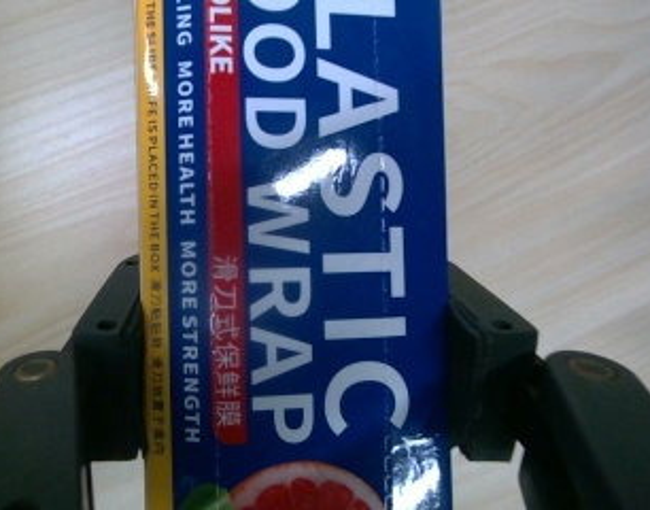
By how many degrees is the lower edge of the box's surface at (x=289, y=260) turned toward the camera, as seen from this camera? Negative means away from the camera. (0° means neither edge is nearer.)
2

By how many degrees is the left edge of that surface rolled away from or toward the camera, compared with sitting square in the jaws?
4° toward

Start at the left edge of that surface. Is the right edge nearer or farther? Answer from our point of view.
Farther

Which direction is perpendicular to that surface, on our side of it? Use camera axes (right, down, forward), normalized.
(0.26, -0.04, -0.96)

